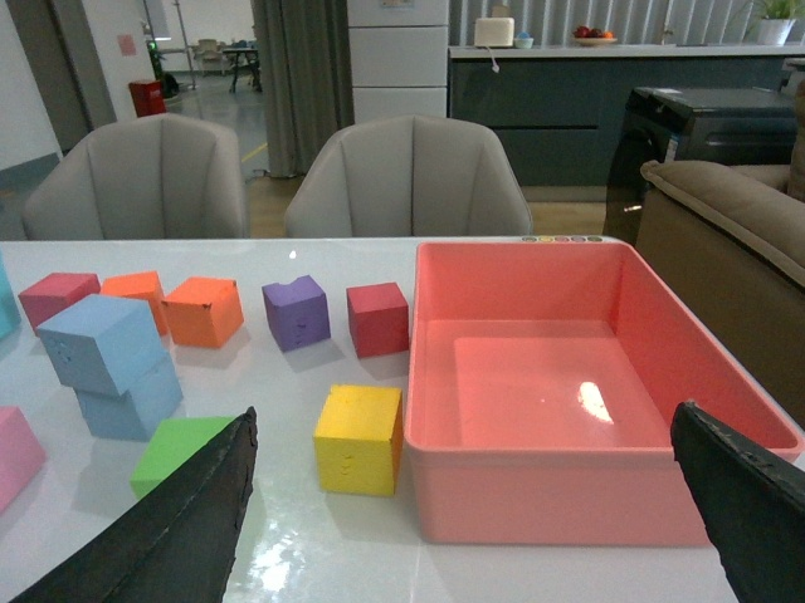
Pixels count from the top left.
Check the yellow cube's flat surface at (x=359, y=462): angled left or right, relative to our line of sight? Left.
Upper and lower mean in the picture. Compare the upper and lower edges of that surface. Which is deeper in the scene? Lower.
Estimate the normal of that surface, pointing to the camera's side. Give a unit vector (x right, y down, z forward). (-0.13, 0.49, -0.86)
